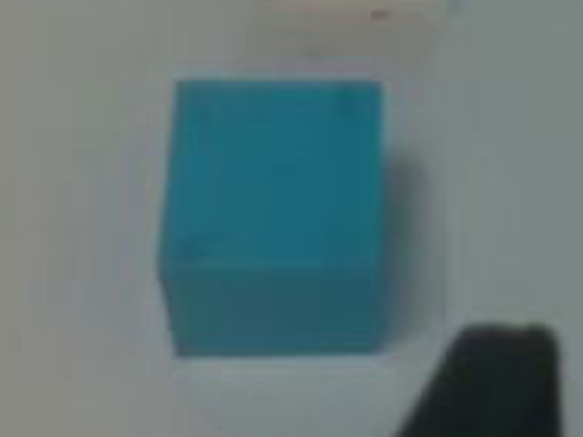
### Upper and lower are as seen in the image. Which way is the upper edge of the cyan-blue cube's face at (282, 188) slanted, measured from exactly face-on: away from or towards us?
away

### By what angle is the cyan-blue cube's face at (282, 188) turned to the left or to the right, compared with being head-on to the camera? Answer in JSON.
{"direction": "none", "degrees": 0}

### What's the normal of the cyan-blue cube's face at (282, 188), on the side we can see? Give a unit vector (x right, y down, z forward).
x=0.00, y=-0.42, z=-0.91

